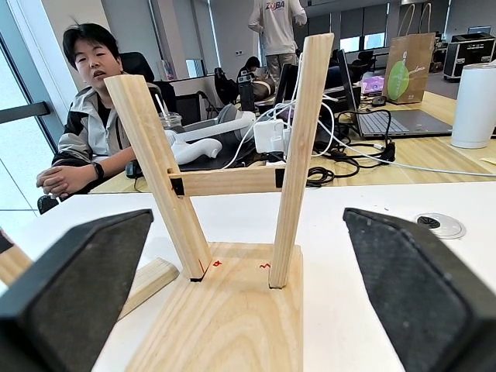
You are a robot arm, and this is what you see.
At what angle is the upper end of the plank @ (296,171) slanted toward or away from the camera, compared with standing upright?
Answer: Away from the camera by 8°.
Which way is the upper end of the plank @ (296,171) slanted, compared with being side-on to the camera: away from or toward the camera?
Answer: Toward the camera.
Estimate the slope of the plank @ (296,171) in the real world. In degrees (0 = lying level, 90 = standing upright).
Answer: 76°.
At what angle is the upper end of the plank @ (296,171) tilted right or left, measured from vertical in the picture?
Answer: Right by 10°.
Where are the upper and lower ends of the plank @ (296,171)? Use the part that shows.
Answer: (320,33) and (276,288)
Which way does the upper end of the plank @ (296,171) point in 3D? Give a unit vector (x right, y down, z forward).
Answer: x=0.09, y=-0.94, z=-0.32
